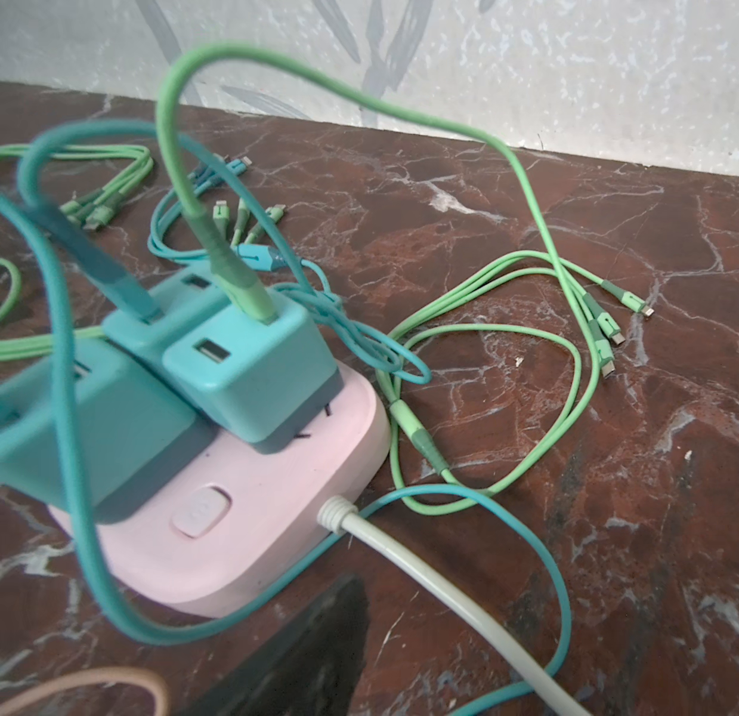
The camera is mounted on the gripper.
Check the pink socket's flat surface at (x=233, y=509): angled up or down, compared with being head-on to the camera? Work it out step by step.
Normal (right, down, forward): [-0.28, -0.62, -0.74]
Result: Up
